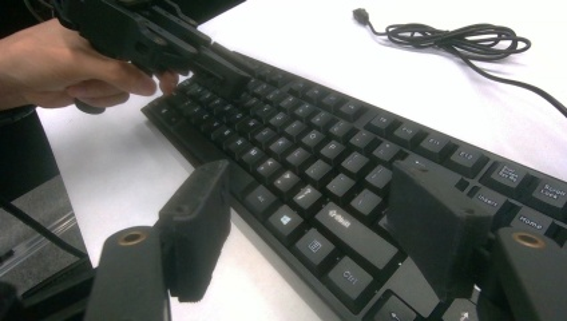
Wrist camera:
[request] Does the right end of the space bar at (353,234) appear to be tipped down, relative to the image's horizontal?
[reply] Yes.
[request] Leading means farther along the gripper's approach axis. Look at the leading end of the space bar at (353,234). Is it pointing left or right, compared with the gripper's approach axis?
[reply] Left.
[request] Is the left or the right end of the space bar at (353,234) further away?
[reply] Left.
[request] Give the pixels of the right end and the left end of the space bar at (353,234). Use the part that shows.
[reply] (389,261) and (321,209)
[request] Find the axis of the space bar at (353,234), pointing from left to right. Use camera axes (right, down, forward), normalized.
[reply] (0.63, 0.45, -0.63)
